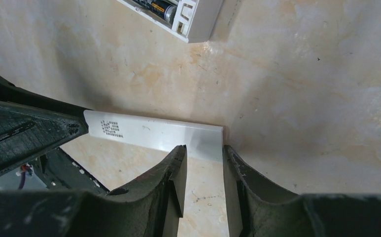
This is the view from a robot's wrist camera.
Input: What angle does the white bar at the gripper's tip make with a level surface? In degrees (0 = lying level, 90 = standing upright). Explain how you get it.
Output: Ends: right column 224, row 144; left column 81, row 121
Axis, left to right (right, down, forward): (0.86, 0.09, -0.50)
Up: (-0.58, 0.32, -0.75)
Result: 6 degrees
